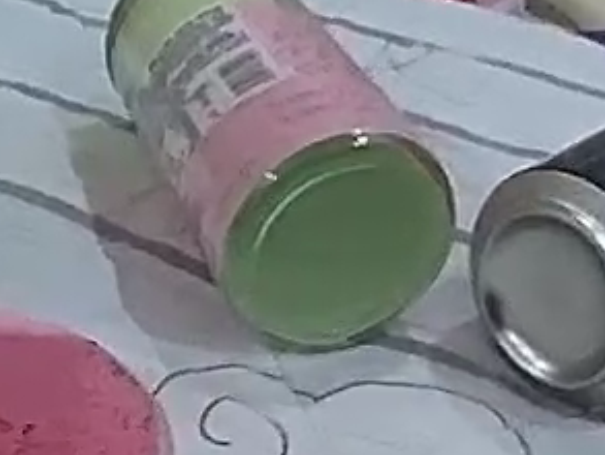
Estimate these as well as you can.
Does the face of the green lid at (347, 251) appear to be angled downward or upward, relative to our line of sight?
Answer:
Down.
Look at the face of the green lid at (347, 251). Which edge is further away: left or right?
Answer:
Right.
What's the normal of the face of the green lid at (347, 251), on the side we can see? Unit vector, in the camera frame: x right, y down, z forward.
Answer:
x=0.38, y=0.47, z=-0.80
